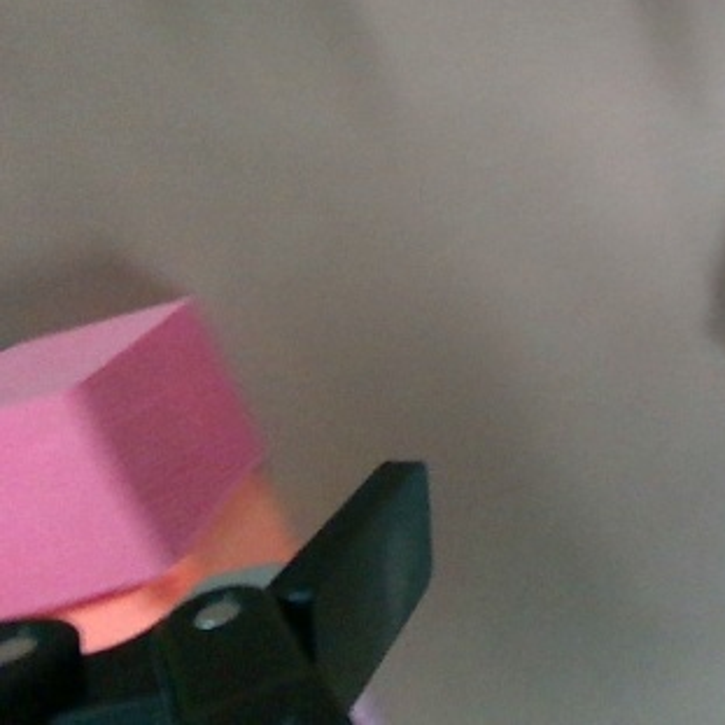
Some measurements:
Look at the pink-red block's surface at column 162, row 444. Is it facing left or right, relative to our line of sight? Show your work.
Normal (right, down, forward): x=0.87, y=-0.19, z=-0.46
Result: right
